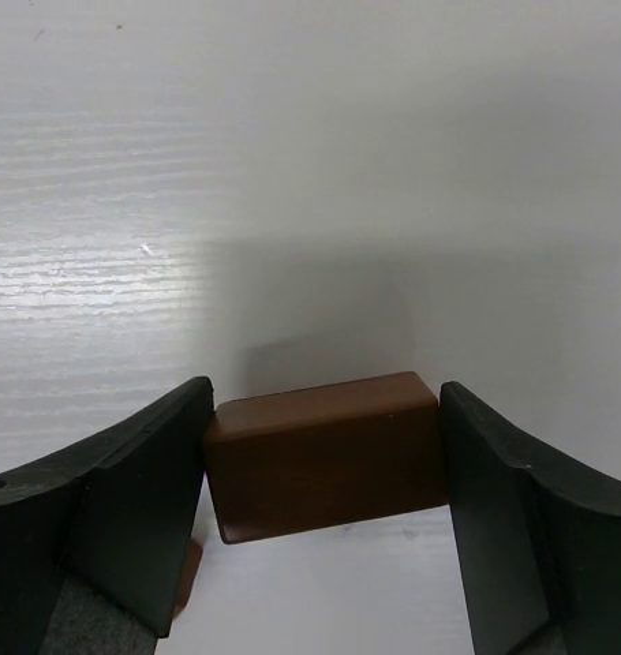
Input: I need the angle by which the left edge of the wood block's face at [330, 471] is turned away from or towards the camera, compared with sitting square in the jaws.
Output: 5 degrees towards
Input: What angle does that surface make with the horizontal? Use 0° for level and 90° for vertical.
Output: 3 degrees
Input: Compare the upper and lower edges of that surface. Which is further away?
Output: lower
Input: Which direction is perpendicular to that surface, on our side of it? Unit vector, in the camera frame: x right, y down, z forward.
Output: (0.02, 0.14, -0.99)
